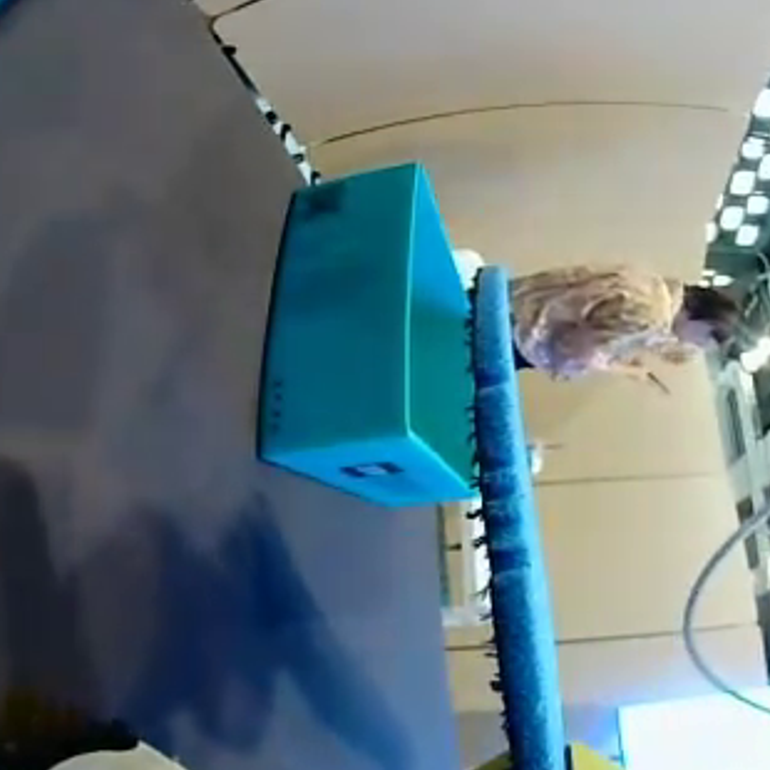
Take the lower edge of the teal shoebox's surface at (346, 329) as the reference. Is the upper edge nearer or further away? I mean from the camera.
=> further away
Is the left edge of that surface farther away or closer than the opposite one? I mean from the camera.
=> farther away
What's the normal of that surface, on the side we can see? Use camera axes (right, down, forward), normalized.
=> (-0.35, -0.33, -0.88)
